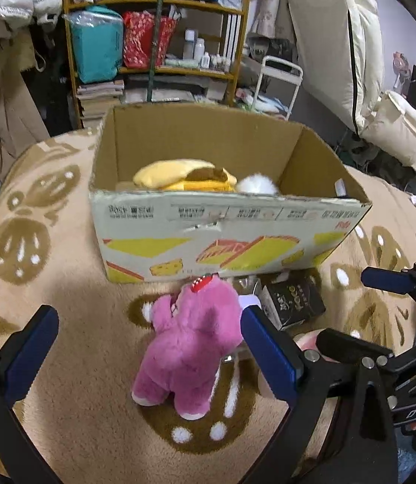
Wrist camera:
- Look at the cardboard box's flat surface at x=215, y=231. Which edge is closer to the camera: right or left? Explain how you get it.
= Normal (right, down, forward): [0.20, 0.82, -0.53]
Result: the left edge
